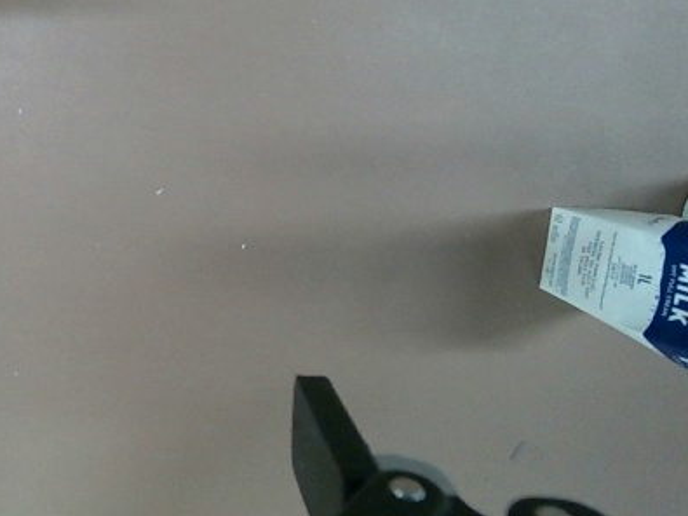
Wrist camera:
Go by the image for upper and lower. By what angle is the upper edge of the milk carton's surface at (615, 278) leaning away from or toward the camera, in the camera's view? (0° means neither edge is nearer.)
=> away from the camera by 3 degrees
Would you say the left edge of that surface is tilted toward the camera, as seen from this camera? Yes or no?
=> no
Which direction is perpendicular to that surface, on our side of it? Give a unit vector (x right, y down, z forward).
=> (-0.92, -0.05, -0.39)
